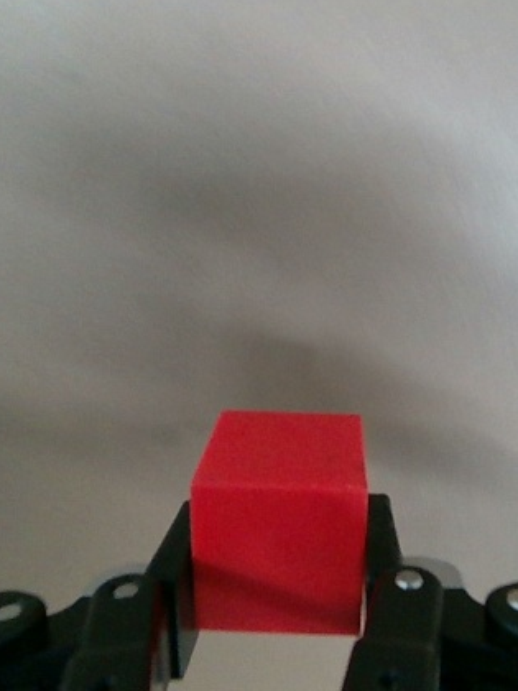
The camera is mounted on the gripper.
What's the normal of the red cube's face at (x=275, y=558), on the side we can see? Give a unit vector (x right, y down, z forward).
[-0.11, 0.21, -0.97]
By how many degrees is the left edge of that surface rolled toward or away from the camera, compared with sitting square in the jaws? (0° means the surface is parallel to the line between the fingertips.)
away from the camera by 1 degree
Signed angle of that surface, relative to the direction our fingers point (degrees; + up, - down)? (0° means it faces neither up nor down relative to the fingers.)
-2
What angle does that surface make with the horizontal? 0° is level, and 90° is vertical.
7 degrees
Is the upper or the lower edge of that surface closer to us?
the upper edge
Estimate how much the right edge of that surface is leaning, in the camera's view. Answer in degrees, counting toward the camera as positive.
5
